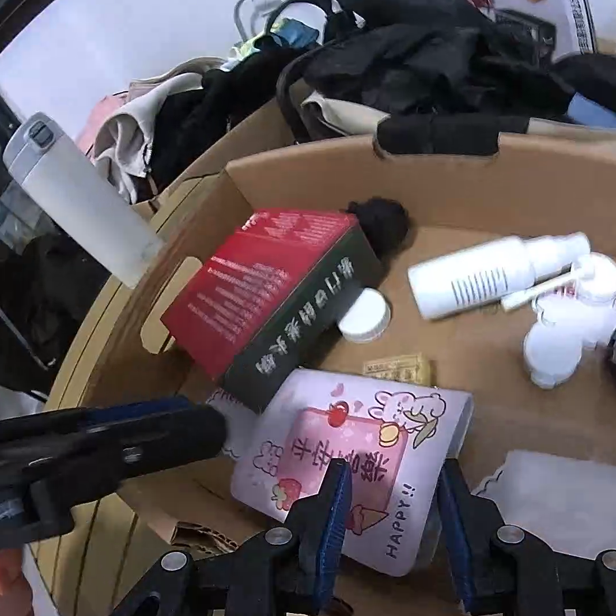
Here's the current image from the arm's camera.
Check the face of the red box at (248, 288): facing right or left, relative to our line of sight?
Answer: left
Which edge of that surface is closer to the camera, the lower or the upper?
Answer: the lower edge
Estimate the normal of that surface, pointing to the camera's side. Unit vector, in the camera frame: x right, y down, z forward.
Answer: [-0.47, -0.58, -0.66]
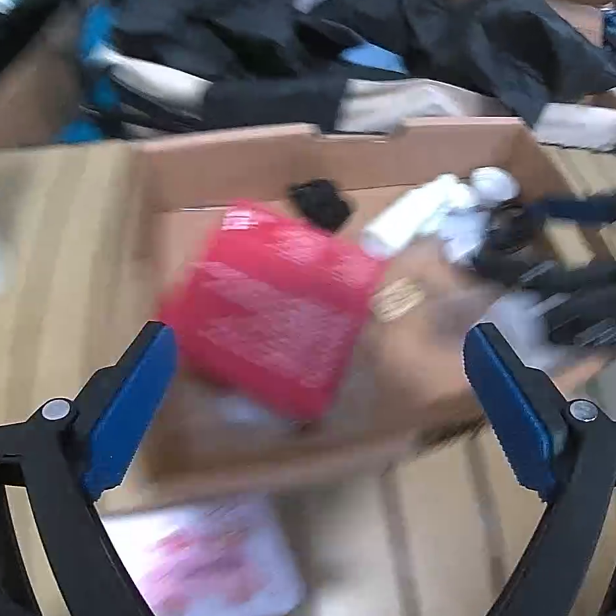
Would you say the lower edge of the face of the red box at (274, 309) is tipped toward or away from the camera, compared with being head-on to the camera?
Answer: toward the camera
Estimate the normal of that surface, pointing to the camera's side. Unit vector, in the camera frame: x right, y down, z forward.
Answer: [-0.03, -0.28, -0.96]
